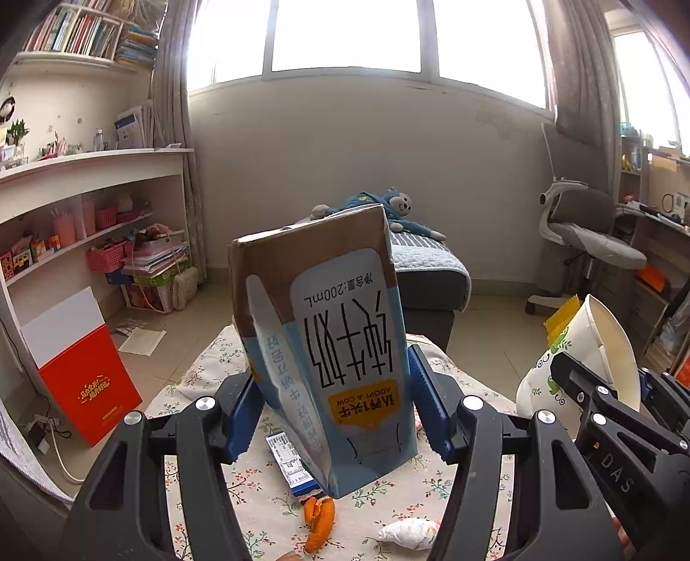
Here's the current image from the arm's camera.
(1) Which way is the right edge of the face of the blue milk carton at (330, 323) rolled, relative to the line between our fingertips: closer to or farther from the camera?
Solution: farther
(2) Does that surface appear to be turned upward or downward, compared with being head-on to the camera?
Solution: down
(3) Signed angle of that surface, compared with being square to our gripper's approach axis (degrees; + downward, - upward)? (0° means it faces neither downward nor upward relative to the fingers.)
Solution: -8
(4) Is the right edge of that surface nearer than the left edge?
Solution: no
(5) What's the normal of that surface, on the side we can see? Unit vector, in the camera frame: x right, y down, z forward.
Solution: [0.33, 0.10, -0.94]
